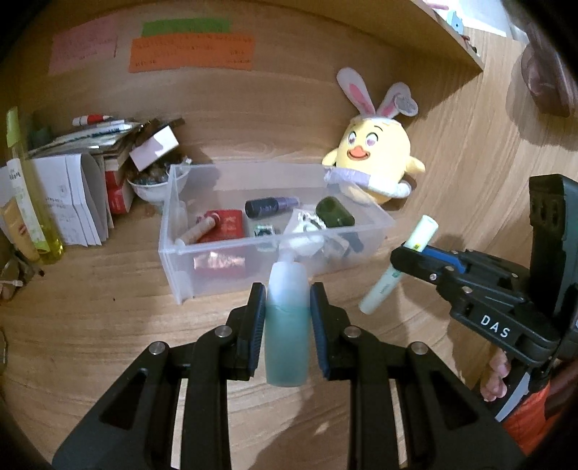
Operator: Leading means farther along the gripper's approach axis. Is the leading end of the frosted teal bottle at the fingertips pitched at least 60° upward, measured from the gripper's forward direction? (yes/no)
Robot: no
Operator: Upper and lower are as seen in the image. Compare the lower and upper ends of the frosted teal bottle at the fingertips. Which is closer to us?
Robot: lower
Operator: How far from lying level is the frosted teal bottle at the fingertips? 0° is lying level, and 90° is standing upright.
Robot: 19°
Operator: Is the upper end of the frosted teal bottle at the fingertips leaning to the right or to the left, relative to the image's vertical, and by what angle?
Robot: right by 2°
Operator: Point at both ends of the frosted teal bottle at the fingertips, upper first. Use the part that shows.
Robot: <290, 261> and <285, 386>
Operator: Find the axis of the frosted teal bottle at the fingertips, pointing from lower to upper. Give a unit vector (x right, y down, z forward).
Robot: [0.03, -0.86, 0.51]
